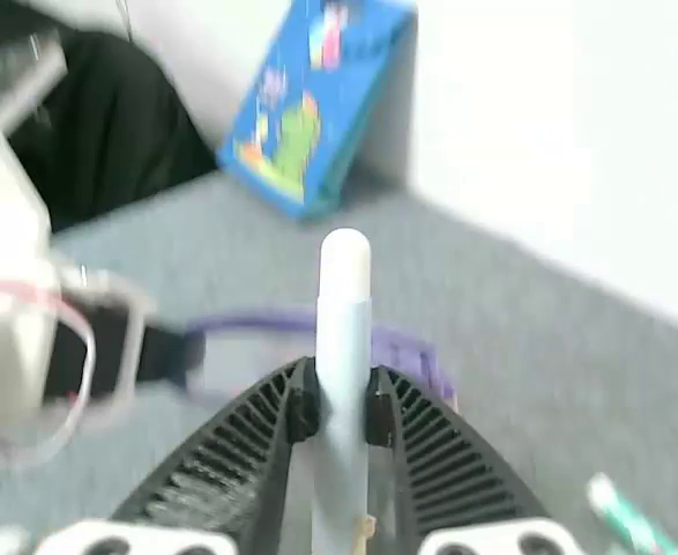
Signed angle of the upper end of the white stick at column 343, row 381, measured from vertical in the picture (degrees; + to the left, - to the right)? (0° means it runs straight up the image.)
-1
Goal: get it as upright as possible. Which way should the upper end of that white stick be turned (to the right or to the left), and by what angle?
Turn it to the left by 6 degrees.
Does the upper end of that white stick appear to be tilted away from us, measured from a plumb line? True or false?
True.
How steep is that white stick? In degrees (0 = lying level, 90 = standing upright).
61 degrees.
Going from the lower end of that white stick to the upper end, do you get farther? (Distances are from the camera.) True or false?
False.
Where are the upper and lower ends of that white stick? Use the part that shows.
column 346, row 229 and column 338, row 554
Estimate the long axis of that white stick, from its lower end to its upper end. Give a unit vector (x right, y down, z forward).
(0.02, -0.98, -0.19)
